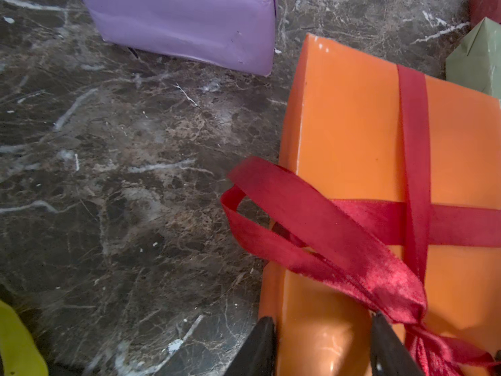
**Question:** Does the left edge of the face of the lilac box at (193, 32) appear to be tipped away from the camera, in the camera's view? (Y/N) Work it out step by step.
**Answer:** Normal (right, down, forward): x=-0.08, y=0.95, z=-0.31
Result: Y

